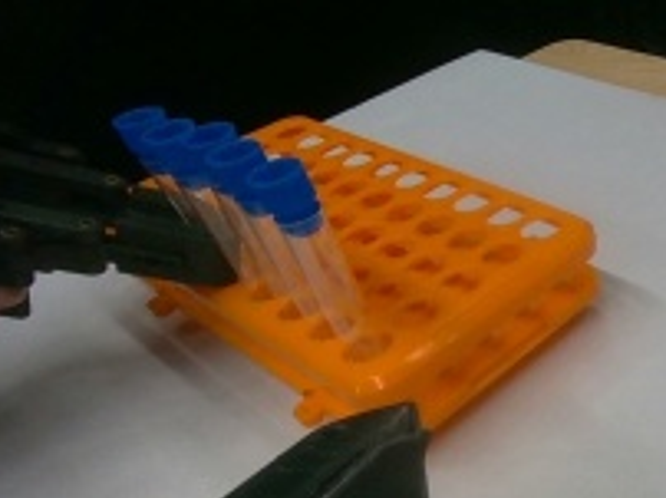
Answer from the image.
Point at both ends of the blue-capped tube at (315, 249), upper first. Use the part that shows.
(272, 160) and (354, 332)
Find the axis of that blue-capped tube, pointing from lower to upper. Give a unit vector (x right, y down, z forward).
x=-0.30, y=-0.78, z=-0.55
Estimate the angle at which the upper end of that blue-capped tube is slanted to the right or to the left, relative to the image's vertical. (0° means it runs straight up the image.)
26° left
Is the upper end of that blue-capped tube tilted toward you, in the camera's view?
yes
